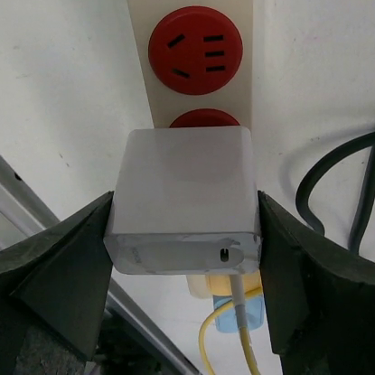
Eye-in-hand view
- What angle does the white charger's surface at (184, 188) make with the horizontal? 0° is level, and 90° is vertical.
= 86 degrees
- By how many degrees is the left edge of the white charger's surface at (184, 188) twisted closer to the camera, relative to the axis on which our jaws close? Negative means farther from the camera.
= -3
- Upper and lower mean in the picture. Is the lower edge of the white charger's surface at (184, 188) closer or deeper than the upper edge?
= closer
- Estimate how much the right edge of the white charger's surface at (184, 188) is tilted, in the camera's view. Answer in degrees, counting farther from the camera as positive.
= -7
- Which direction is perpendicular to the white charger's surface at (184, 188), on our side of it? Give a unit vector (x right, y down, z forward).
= x=-0.09, y=-0.63, z=-0.77
